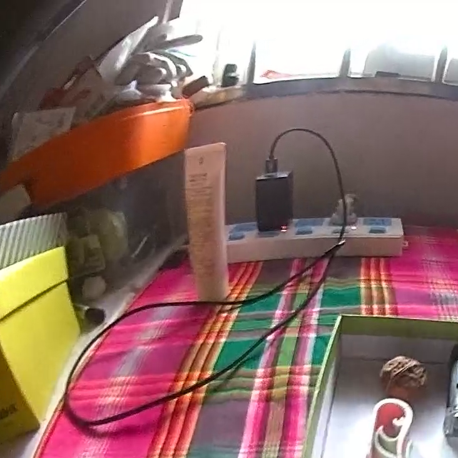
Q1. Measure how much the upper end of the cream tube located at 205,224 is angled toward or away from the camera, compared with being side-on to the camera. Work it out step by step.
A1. Ends: upper 203,145; lower 215,302
Axis, lower to upper (right, down, forward): x=-0.14, y=-0.97, z=-0.18
Result: Toward by 9 degrees

